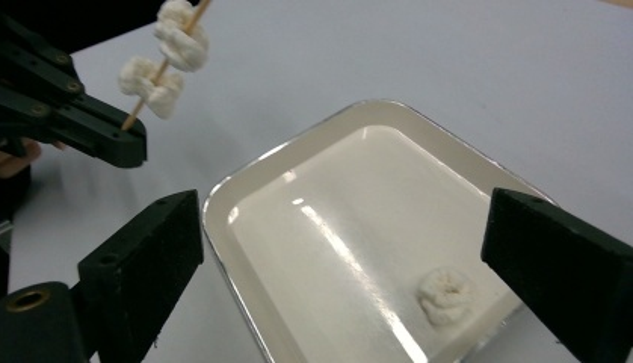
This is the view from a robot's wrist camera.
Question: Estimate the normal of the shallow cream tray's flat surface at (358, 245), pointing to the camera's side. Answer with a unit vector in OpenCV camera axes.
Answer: [-0.17, -0.63, -0.76]

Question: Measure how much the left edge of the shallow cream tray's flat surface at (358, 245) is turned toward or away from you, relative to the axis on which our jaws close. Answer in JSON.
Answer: {"direction": "away", "degrees": 11}

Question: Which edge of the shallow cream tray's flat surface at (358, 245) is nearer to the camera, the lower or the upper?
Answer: lower

